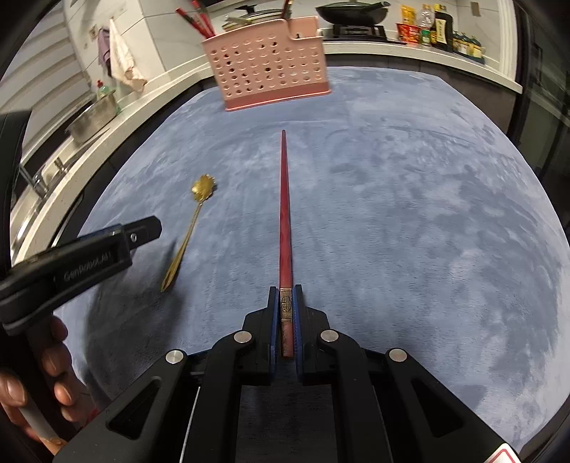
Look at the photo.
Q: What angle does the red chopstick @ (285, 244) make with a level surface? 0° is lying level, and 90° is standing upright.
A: 3 degrees
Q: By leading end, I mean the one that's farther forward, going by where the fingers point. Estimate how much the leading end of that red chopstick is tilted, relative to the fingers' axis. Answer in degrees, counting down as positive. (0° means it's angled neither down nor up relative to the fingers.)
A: -37
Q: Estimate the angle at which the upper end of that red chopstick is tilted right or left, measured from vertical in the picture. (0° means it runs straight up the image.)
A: 1 degree left
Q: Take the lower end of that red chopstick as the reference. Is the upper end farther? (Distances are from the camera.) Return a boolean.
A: true
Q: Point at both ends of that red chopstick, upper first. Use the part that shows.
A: (283, 130) and (287, 357)
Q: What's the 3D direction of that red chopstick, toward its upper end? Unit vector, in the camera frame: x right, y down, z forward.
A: (-0.01, -0.77, 0.64)
